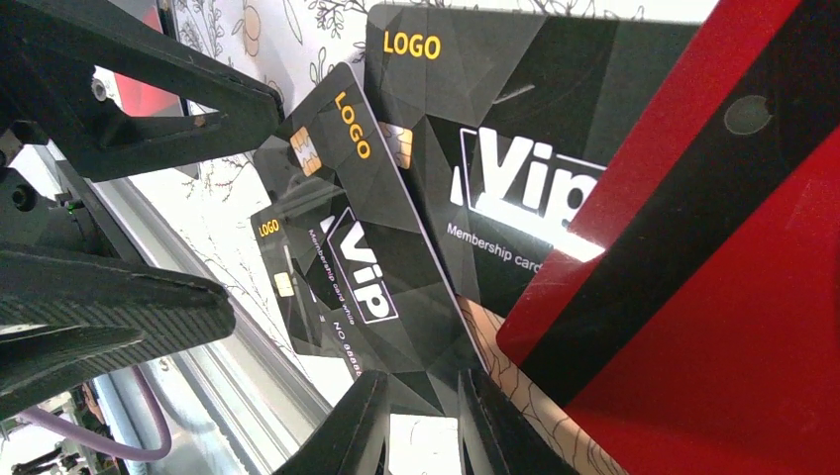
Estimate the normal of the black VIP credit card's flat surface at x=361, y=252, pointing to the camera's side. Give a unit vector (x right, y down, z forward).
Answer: x=-0.68, y=0.28, z=-0.68
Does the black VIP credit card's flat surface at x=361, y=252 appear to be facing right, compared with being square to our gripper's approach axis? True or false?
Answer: False
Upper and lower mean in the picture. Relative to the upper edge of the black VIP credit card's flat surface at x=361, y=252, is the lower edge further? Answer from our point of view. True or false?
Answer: True
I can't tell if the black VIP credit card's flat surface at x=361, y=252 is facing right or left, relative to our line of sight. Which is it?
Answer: Left
